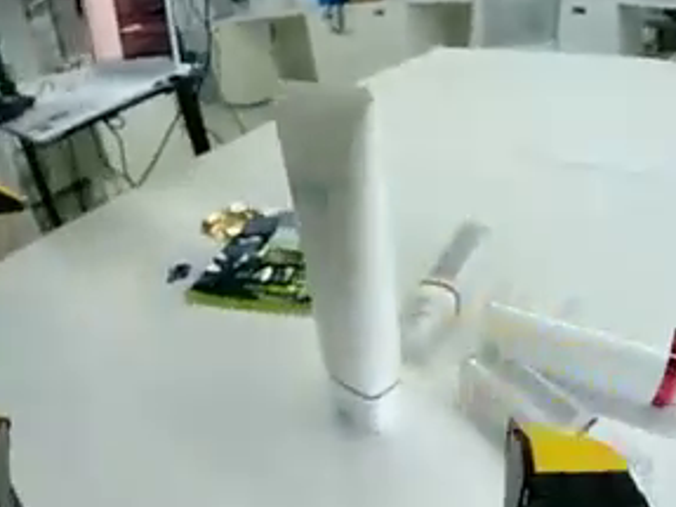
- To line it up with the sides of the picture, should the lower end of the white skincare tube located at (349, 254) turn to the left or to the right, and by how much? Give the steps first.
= Ends: lower (376, 430); upper (313, 79)
Result: turn it 10 degrees left
